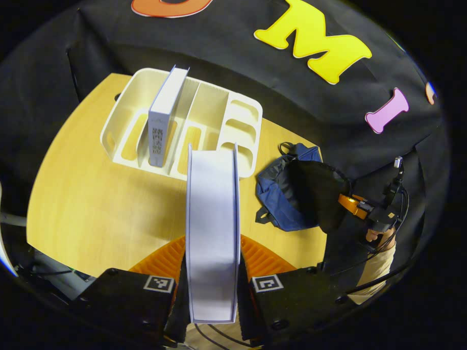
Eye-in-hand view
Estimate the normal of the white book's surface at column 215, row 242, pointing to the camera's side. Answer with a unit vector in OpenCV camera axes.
[0.13, -0.32, -0.94]
